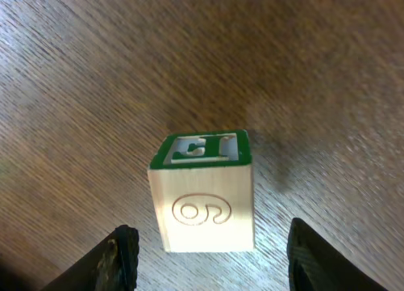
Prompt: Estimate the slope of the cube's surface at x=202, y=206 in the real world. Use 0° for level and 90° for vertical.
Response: 1 degree.

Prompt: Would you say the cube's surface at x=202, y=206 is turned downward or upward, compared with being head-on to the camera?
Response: Downward.

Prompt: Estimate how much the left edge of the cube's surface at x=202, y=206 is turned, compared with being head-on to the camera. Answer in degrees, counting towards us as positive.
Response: -7

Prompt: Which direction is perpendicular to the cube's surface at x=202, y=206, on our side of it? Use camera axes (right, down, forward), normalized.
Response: (-0.10, 0.38, -0.92)

